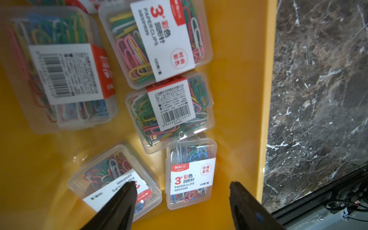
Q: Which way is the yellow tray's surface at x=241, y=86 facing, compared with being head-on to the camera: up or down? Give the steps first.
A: Normal (right, down, forward): x=-0.89, y=0.26, z=-0.38
Result: down
